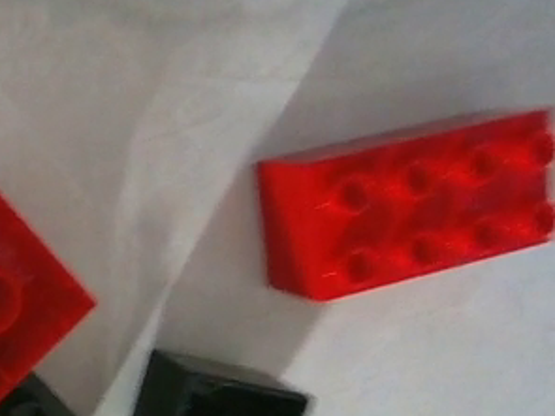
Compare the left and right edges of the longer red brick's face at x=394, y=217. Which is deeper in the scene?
Right
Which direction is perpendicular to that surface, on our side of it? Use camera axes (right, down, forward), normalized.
(0.55, 0.08, -0.83)
